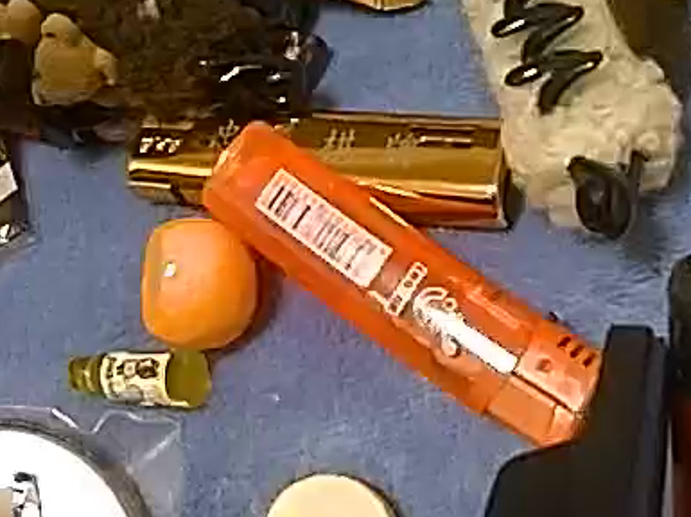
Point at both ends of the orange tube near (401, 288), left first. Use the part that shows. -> (227, 150) and (583, 419)
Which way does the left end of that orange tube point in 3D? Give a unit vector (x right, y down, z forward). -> x=-0.74, y=-0.57, z=0.37
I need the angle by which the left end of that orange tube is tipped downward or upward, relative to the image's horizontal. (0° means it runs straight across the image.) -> upward by 37°
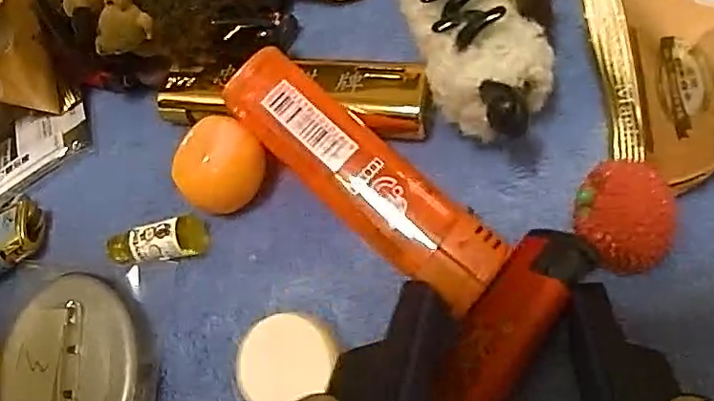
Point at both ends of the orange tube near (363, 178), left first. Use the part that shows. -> (243, 64) and (487, 287)
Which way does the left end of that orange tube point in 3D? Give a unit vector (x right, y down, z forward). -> x=-0.70, y=-0.65, z=0.30
